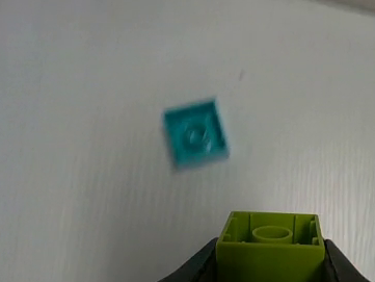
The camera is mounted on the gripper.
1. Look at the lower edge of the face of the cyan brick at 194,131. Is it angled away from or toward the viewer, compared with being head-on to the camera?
Toward
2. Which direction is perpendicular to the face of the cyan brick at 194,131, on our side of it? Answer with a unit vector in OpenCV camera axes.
x=-0.12, y=-0.18, z=-0.98
